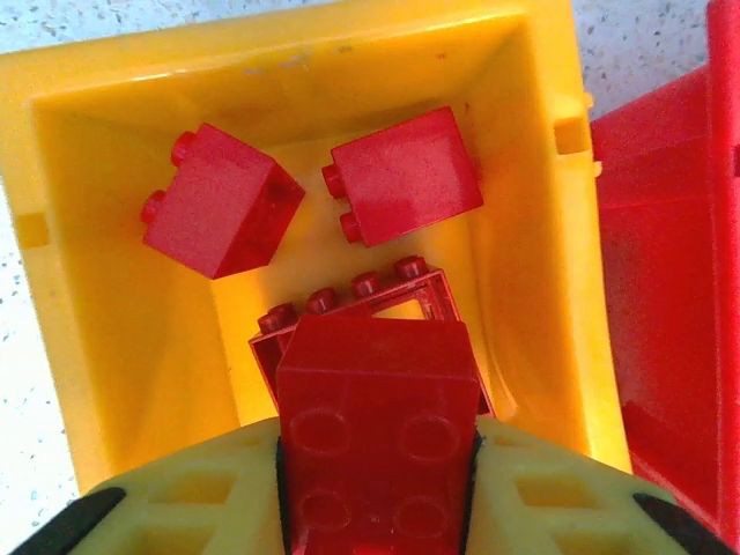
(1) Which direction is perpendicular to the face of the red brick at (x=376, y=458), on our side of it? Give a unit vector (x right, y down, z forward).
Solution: [-0.05, 0.33, -0.94]
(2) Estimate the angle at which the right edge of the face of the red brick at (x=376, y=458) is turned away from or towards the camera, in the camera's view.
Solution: towards the camera by 3°
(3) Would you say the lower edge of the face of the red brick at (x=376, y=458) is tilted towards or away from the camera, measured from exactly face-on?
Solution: away from the camera
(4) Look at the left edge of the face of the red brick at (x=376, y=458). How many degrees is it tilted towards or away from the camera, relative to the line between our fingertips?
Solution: away from the camera by 2°
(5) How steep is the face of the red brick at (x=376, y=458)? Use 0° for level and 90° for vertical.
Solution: 14°
